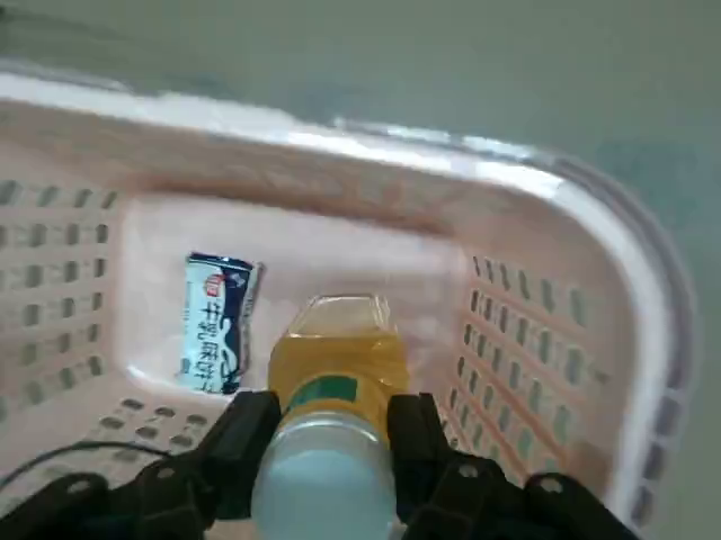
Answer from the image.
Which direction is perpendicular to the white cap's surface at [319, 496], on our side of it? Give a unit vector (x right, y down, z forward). x=-0.02, y=0.12, z=-0.99
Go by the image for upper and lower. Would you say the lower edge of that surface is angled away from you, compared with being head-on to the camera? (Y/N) Y
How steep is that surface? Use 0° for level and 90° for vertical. 2°
